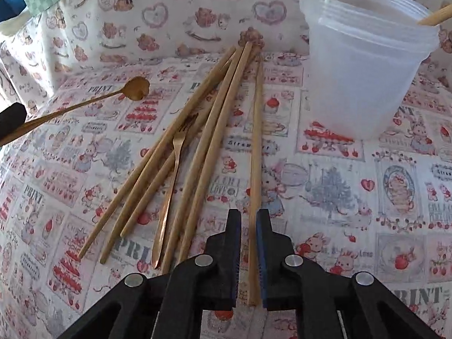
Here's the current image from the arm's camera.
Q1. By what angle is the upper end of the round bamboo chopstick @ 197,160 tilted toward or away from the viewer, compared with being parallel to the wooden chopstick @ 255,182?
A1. Toward the viewer by 5°.

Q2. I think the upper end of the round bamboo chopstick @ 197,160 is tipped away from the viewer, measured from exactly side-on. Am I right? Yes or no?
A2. Yes.

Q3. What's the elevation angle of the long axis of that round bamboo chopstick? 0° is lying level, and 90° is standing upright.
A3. 3°.

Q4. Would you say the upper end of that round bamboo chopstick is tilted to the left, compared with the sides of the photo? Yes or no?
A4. No.

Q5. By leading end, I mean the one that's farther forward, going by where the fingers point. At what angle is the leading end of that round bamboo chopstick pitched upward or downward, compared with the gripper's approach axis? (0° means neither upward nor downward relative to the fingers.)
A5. Upward by 44°.

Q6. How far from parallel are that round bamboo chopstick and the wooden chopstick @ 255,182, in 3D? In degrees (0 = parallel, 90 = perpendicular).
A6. 9°.

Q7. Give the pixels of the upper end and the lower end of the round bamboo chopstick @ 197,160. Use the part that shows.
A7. 240,49 and 163,273

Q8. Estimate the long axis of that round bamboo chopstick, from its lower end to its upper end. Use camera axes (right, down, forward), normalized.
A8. x=0.24, y=-0.87, z=0.43

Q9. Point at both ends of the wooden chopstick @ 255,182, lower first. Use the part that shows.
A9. 250,305 and 259,58

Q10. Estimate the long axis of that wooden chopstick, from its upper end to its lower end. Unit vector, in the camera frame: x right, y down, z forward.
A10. x=-0.10, y=0.86, z=-0.50

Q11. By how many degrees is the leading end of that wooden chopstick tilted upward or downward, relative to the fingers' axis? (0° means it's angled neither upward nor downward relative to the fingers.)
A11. Upward by 41°.

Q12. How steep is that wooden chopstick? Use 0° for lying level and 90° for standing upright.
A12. 1°.

